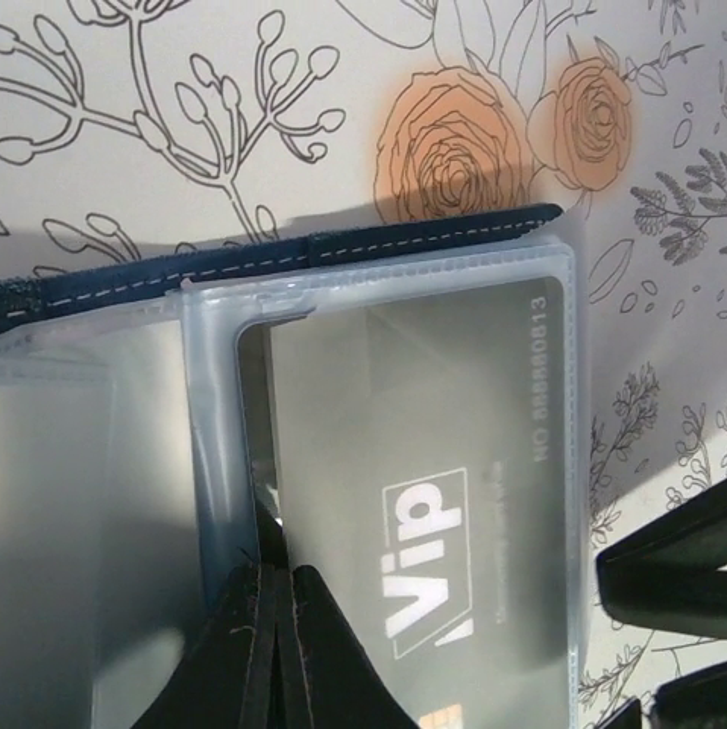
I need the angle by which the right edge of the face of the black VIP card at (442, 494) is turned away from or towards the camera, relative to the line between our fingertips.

23 degrees away.

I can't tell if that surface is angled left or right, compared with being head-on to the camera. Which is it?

Right.

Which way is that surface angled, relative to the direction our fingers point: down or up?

Up.

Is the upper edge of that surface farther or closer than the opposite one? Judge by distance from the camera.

Closer.

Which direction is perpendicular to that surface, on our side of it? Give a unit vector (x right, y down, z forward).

(0.51, 0.15, -0.85)

